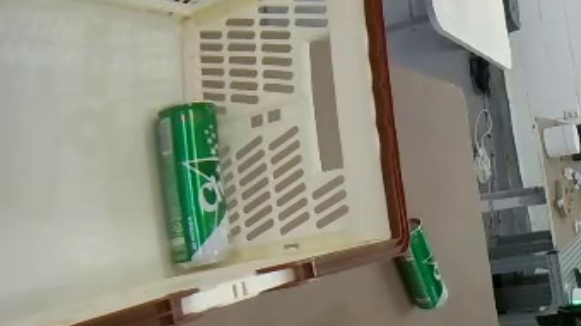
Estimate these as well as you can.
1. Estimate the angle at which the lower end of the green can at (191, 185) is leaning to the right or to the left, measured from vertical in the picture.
7 degrees to the right
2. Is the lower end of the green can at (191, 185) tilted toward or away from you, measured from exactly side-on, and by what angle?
6 degrees toward me
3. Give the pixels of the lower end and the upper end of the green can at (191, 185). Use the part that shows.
(203, 265) and (183, 104)
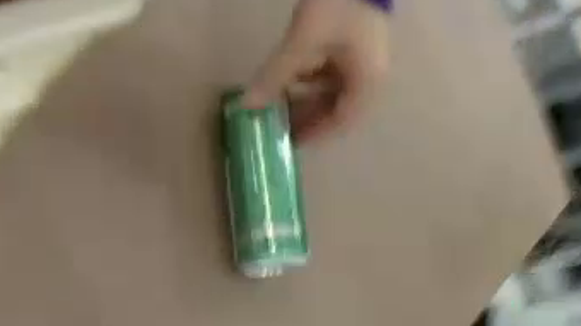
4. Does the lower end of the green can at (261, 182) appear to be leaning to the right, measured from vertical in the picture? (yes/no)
yes
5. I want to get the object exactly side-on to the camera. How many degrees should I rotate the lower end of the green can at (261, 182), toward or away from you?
turn it 16 degrees away from me
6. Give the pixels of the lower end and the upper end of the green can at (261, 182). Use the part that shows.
(275, 275) and (247, 88)
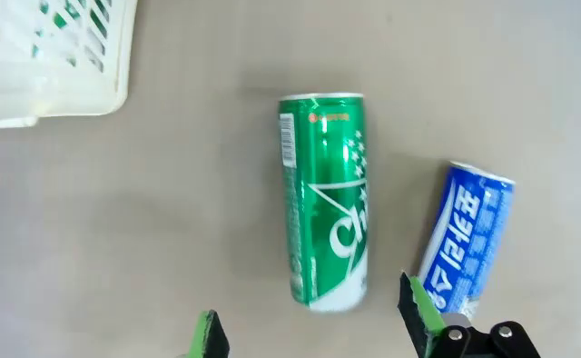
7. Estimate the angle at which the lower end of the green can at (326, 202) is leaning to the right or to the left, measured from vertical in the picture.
3 degrees to the right
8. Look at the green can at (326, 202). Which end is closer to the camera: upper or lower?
the upper end
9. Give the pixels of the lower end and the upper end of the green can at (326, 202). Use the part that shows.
(330, 311) and (319, 93)
